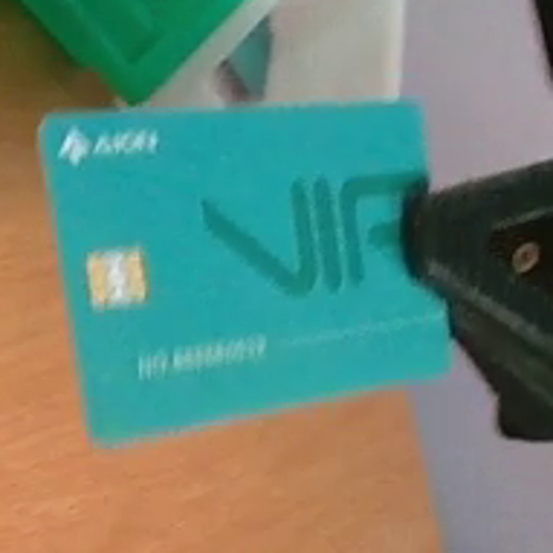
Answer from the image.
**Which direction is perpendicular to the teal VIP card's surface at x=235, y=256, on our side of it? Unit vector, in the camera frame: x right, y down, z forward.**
(0.62, -0.16, -0.77)

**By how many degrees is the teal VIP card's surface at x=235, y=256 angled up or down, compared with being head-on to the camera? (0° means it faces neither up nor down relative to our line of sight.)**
Up by 13 degrees.

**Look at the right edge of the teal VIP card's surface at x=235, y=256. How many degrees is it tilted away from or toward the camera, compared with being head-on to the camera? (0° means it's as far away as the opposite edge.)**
Away from the camera by 37 degrees.

